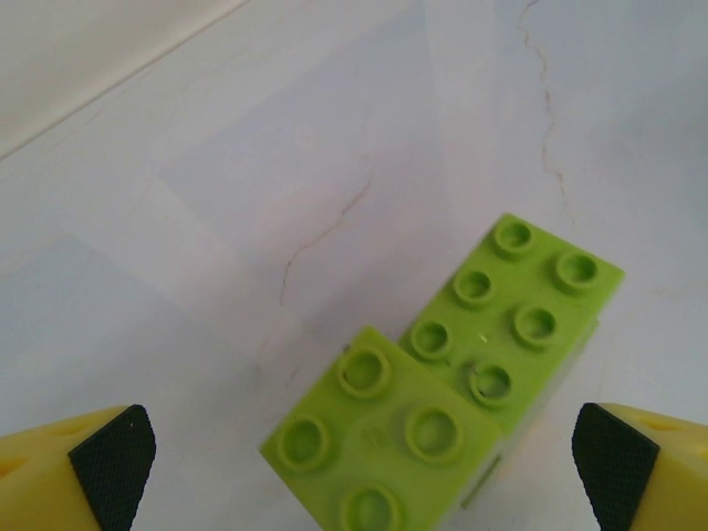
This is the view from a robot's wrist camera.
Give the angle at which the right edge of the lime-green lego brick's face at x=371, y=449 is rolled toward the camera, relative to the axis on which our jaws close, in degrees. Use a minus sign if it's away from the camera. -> 11
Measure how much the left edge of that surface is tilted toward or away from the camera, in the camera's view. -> Away by 10°.
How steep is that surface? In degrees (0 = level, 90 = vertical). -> 4°.
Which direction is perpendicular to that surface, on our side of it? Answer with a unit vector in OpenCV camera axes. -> [-0.22, -0.43, -0.87]
